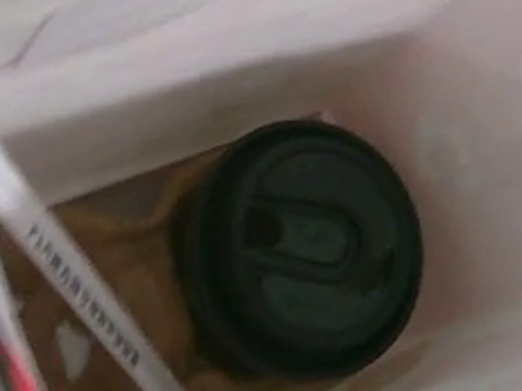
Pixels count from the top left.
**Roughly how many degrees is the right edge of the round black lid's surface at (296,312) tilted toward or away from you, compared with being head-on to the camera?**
away from me by 26°

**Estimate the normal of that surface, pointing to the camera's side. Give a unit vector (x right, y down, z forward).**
x=0.41, y=-0.20, z=-0.89

